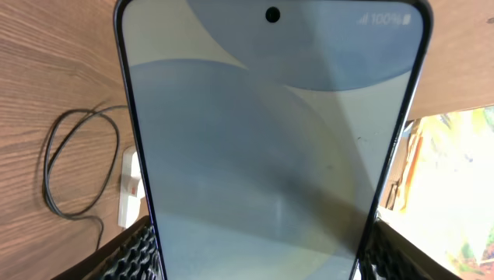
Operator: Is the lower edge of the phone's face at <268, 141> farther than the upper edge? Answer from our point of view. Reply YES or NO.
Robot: YES
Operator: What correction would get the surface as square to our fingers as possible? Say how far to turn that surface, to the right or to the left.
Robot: Turn it right by 3 deg.
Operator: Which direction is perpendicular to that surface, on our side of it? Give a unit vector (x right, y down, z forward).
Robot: [-0.07, 0.41, -0.91]
